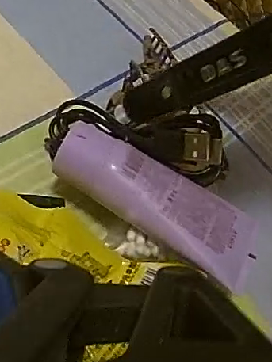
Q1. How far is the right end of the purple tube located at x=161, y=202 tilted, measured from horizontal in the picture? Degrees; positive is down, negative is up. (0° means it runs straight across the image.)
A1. 32

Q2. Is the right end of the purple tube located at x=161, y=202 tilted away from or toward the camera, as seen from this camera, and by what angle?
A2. 8 degrees away

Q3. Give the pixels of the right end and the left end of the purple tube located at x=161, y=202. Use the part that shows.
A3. x=256, y=264 and x=62, y=142

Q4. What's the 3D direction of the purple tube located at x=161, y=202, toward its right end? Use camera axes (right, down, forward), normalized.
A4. (0.86, 0.51, 0.07)

